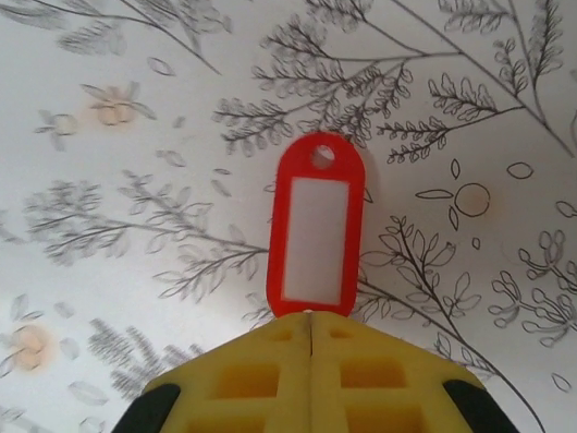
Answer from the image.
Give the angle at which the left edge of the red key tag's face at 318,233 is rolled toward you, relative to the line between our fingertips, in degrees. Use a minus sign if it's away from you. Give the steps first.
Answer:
Normal (right, down, forward): (-0.07, 0.14, -0.99)
Line between the fingertips: (1.00, -0.02, -0.04)
Result: -2
